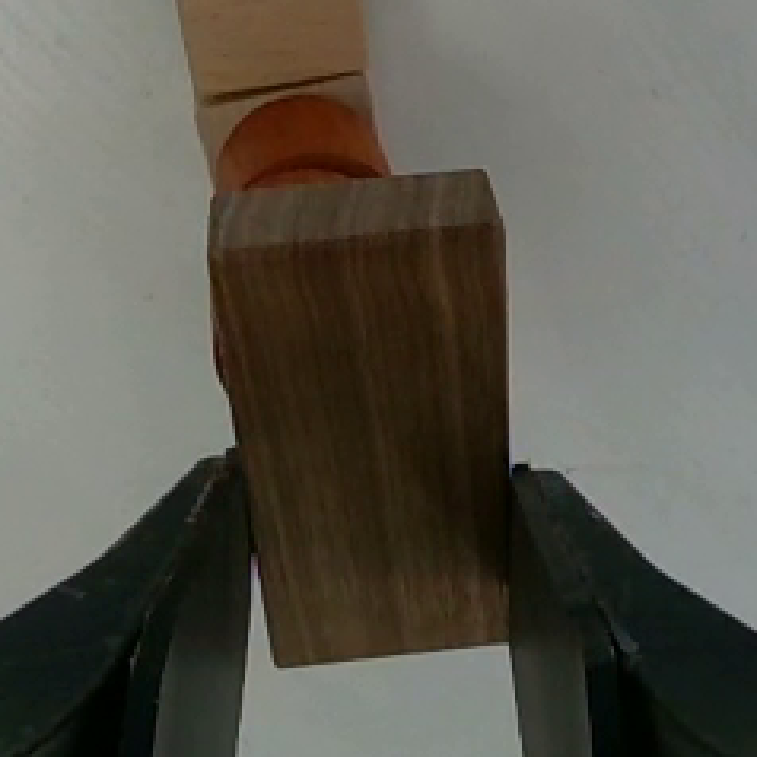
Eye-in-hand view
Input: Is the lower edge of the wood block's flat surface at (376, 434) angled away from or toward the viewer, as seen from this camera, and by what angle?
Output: 37° away
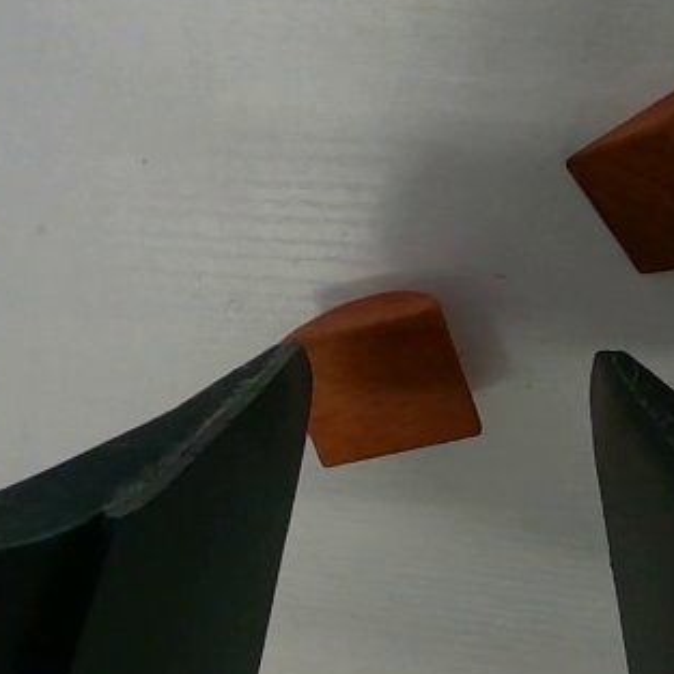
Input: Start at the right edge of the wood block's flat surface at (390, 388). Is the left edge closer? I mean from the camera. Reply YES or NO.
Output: NO
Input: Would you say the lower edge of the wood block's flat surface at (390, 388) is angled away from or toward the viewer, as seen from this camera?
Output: away
